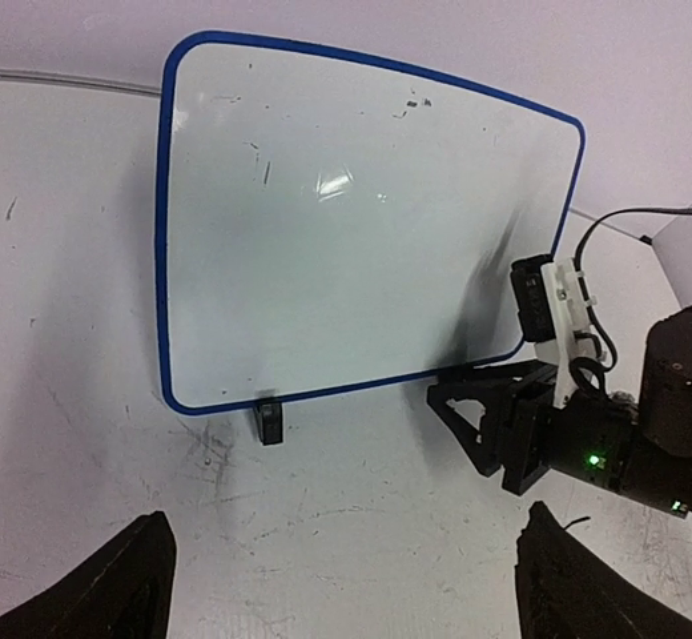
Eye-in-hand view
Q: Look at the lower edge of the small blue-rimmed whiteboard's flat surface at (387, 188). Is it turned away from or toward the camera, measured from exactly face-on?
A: Away
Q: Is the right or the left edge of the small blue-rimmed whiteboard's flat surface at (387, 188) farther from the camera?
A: Right
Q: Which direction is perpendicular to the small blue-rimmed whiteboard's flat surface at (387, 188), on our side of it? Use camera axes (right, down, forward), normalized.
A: x=0.44, y=0.52, z=-0.73
